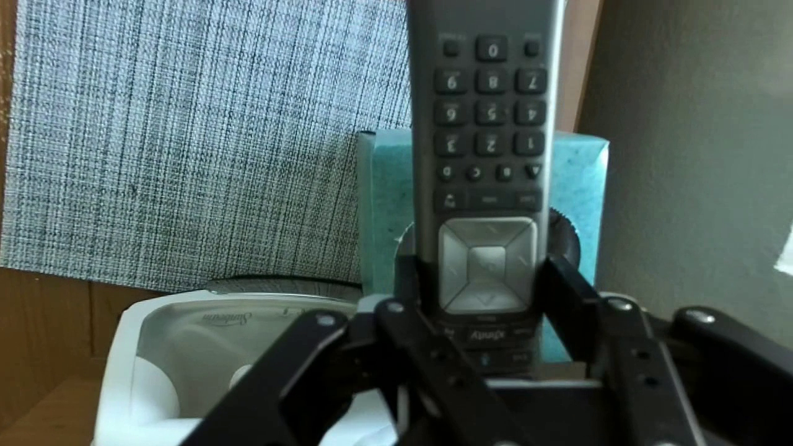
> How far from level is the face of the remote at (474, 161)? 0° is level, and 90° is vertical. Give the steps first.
Normal (right, down, forward): x=0.03, y=0.22, z=-0.98
Up: x=0.16, y=0.24, z=-0.96
Result: 7°.
